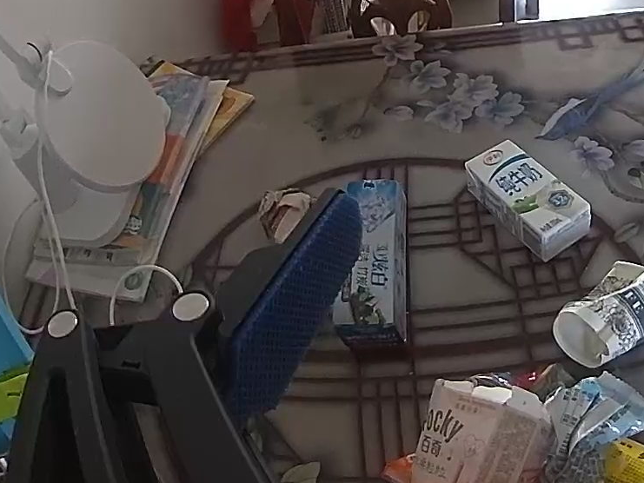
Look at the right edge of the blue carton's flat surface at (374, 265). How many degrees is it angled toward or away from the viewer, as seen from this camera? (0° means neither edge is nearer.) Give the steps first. Normal (right, down, forward): (-0.29, -0.59, -0.75)
Result: toward the viewer by 16 degrees
